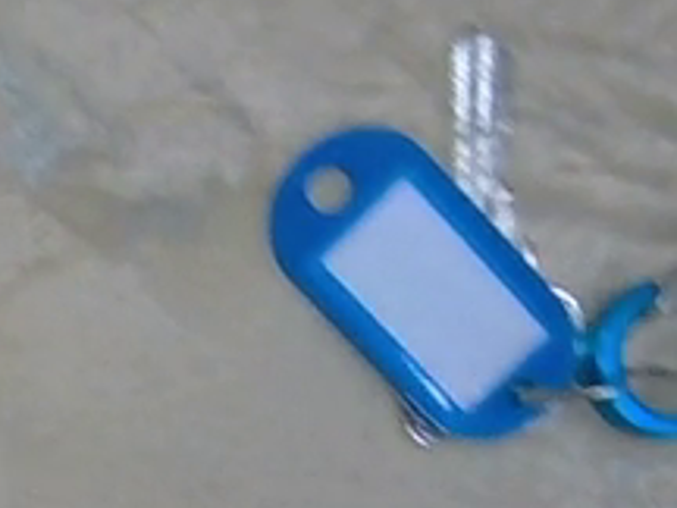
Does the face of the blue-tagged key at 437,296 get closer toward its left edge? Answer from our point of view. Yes.
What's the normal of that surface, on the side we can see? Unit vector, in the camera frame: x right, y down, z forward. (0.39, -0.08, -0.92)
